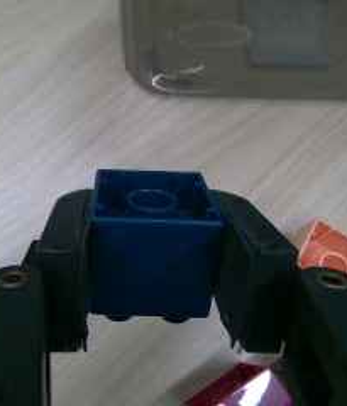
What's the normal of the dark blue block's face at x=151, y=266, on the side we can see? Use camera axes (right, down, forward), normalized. x=0.15, y=0.31, z=-0.94
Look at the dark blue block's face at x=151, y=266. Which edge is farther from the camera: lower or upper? the lower edge
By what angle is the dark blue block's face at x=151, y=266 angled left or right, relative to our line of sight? 6° right
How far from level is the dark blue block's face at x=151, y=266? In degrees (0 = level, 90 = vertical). 39°
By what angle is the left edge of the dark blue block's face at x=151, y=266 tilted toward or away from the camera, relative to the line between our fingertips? 0°
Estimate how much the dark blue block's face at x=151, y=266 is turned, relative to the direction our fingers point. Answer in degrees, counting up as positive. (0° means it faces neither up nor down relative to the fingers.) 0
